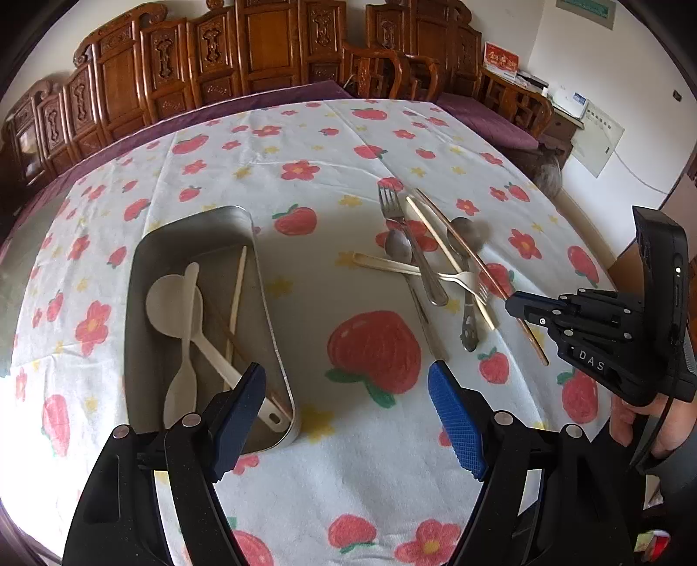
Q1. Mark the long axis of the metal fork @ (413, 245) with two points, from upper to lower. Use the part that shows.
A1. (380, 187) and (443, 306)

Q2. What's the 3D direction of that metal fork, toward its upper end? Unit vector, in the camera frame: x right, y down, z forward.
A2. x=-0.19, y=-0.75, z=0.64

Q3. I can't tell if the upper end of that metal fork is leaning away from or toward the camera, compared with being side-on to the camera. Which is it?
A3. away

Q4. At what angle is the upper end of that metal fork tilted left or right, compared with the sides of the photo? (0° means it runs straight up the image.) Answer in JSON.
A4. {"direction": "left", "degrees": 28}

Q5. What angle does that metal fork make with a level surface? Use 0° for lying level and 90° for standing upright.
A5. 8 deg

